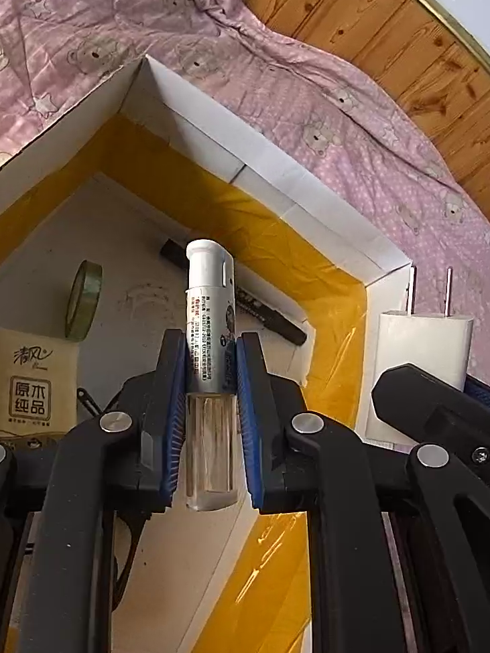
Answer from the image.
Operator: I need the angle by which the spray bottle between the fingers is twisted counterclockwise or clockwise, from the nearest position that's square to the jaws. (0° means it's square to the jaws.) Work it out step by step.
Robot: Ends: upper [210, 239]; lower [211, 510]
Axis, lower to upper (right, down, forward): [-0.03, -0.99, 0.17]
Fingers: [-0.09, -0.47, 0.88]
Result: 0 deg
